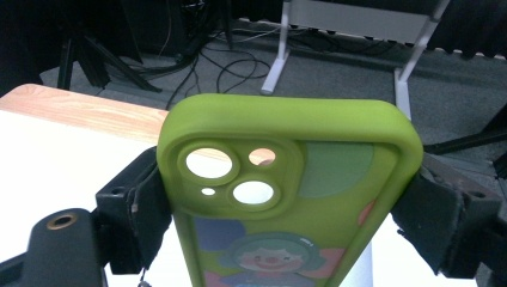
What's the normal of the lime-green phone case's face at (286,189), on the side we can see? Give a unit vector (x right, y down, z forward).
[0.00, 0.61, -0.79]
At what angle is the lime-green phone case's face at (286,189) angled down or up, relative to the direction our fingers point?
20° down
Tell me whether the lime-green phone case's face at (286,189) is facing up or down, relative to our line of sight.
Down
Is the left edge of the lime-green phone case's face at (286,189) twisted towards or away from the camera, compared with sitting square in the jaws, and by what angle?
0°
